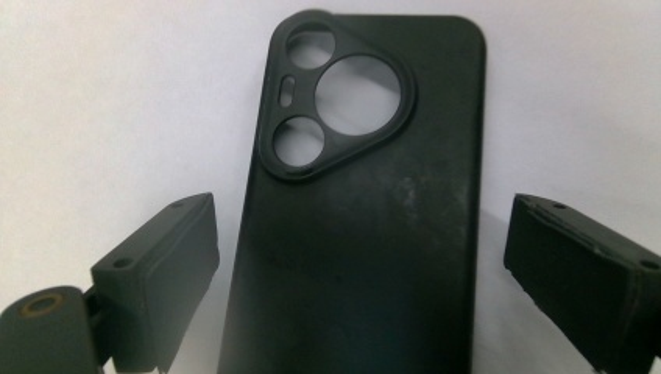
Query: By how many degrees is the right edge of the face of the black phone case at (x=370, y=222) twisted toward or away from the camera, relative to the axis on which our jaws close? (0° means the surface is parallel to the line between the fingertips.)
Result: toward the camera by 8 degrees
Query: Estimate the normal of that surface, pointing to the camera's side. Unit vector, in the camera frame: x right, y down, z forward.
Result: x=-0.13, y=-0.16, z=-0.98
